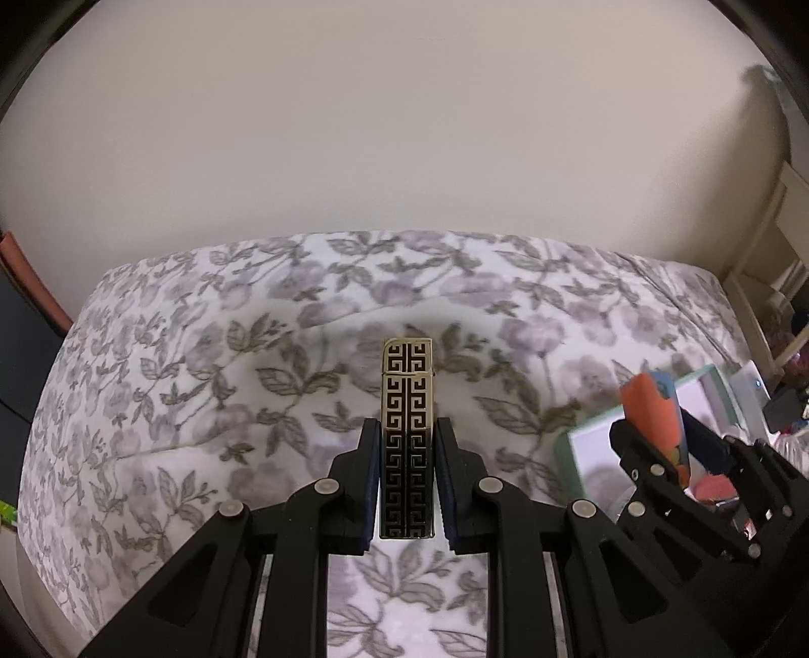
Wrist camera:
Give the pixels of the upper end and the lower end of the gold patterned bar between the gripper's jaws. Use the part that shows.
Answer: (407, 338) and (405, 538)
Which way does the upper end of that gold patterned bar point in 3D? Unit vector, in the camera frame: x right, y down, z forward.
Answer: x=0.01, y=-0.93, z=0.37
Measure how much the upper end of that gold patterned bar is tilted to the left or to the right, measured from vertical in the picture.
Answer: 1° right
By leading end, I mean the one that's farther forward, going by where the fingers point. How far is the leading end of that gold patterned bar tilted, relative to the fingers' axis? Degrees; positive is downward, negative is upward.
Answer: -57
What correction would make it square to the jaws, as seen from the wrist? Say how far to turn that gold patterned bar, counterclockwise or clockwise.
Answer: turn it 1° CCW
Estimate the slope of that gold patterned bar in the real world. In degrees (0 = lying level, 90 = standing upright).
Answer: 14°
